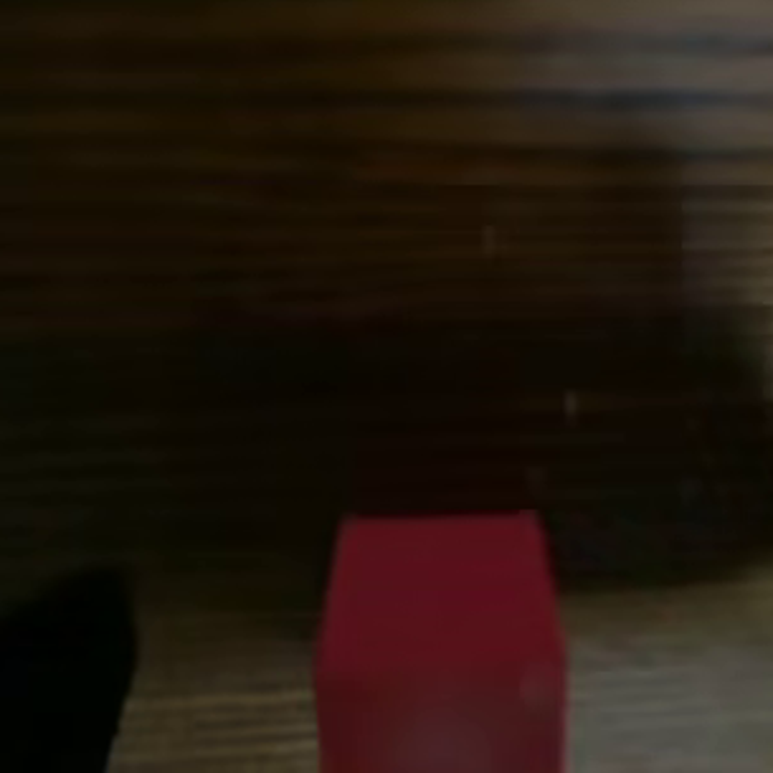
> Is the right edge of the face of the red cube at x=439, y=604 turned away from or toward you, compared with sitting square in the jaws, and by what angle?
1° away.
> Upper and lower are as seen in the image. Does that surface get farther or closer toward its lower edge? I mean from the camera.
Closer.
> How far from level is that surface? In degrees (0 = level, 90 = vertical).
88°.
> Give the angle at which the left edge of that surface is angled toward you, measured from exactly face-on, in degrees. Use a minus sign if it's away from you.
-2
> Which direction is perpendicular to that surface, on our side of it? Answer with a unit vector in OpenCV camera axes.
(-0.04, -0.91, -0.41)
